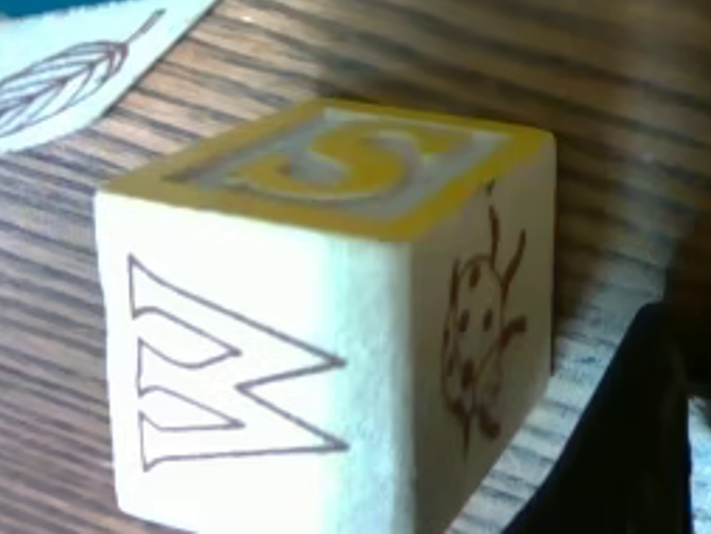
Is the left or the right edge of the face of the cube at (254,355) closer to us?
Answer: The right edge.
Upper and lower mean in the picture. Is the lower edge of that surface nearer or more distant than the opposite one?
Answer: More distant.
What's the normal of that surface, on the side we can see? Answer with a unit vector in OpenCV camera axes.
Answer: x=-0.53, y=0.40, z=-0.75
